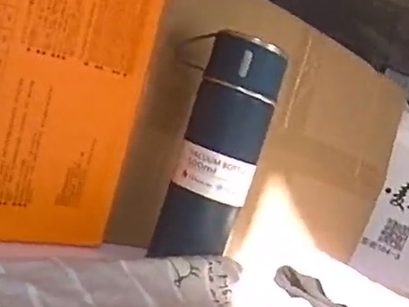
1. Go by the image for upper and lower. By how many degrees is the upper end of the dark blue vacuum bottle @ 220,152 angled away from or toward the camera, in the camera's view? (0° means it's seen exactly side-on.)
toward by 4°
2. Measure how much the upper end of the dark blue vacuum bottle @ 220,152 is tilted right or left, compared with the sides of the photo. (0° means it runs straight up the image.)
right by 17°
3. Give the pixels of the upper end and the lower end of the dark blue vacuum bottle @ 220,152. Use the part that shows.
253,36 and 183,268
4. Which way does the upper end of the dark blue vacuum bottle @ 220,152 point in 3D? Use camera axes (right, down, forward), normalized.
(0.31, -0.95, -0.08)
